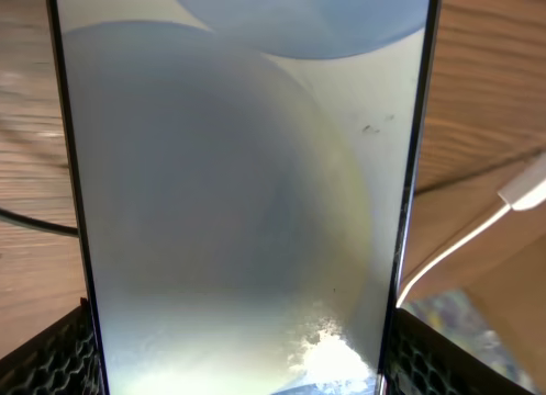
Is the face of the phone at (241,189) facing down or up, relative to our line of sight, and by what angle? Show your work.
Normal (right, down, forward): (0.09, 0.28, -0.96)
Result: down by 15°

